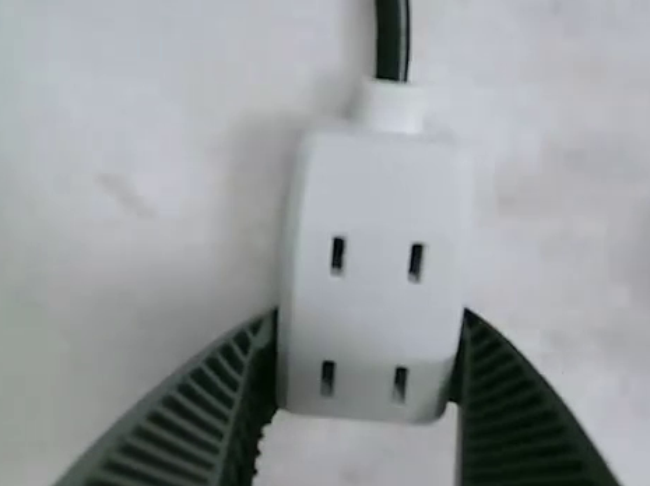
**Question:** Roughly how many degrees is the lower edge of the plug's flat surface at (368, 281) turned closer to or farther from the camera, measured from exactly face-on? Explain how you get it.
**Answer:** Normal (right, down, forward): x=-0.04, y=0.33, z=-0.94
Result: farther from the camera by 23°

